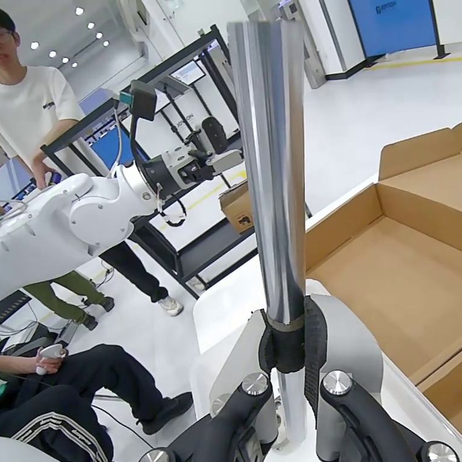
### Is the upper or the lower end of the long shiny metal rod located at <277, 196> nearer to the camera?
The upper end

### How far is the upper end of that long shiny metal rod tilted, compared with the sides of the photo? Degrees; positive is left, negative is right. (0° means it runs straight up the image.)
4

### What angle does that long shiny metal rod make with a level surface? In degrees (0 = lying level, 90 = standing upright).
62 degrees

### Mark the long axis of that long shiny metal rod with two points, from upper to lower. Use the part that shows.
<265, 19> and <287, 329>

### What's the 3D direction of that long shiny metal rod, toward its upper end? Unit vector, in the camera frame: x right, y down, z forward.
[-0.13, -0.91, -0.40]

